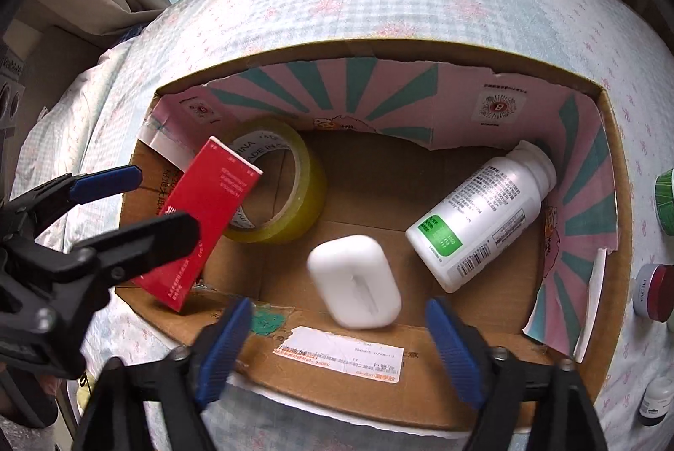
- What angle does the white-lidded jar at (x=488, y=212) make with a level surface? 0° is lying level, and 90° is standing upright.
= 2°
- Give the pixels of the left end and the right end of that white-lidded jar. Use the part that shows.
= (x=427, y=267) and (x=544, y=153)
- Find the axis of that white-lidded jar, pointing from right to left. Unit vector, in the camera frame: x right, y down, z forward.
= x=-0.76, y=0.64, z=0.11
